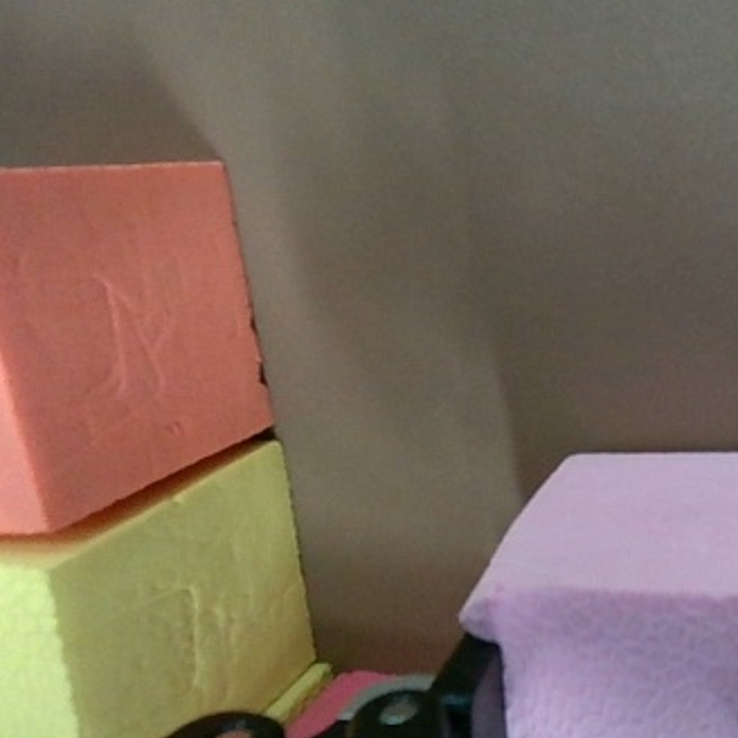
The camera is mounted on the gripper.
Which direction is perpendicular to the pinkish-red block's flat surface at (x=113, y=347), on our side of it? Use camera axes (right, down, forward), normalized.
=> x=0.84, y=-0.02, z=-0.54
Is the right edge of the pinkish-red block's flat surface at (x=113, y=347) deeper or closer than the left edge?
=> deeper
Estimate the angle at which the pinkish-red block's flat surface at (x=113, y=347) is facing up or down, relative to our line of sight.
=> up by 2°
